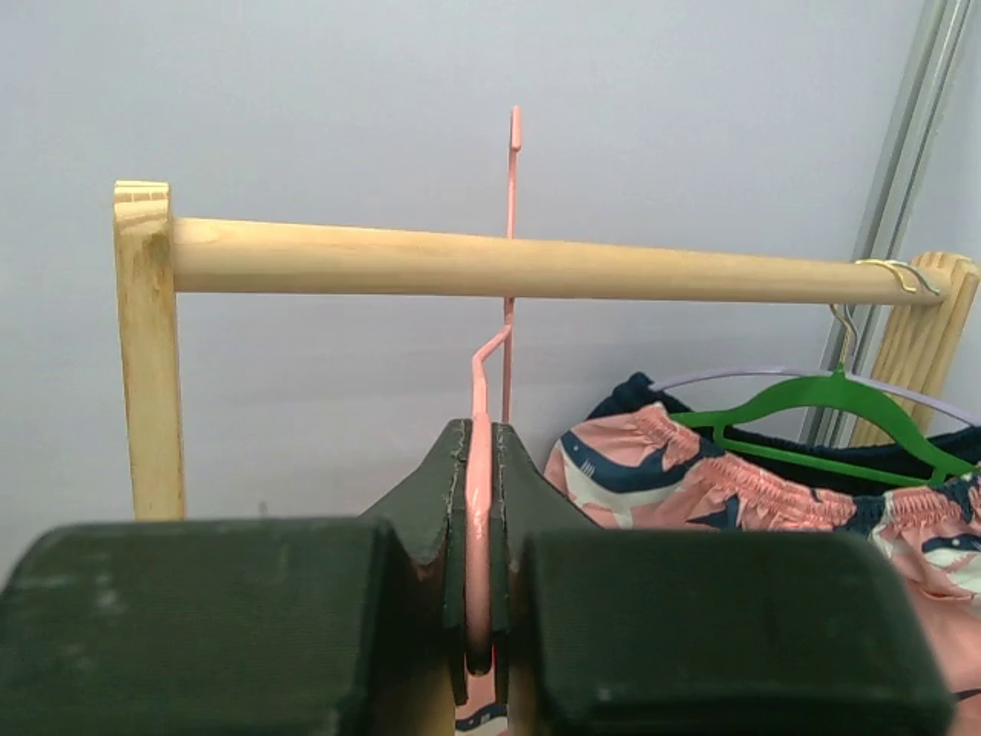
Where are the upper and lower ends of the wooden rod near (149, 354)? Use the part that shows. (139, 182) and (161, 521)
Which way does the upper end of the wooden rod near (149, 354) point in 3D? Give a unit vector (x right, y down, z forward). [0.10, -0.95, -0.28]
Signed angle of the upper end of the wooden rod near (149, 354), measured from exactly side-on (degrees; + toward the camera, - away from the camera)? 17
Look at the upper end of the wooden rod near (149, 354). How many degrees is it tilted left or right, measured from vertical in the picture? 4° left
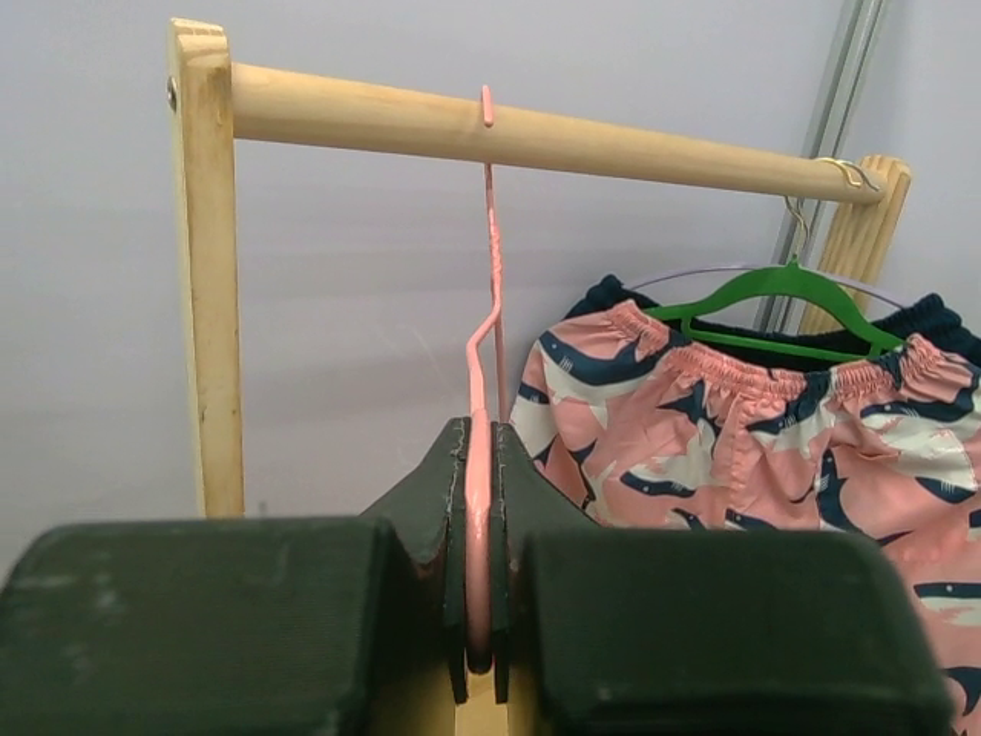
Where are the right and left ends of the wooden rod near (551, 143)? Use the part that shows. (884, 191) and (232, 101)
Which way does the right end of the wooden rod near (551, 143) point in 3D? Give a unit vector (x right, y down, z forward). [0.84, -0.09, 0.53]
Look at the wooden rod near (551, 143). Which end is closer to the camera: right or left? Left
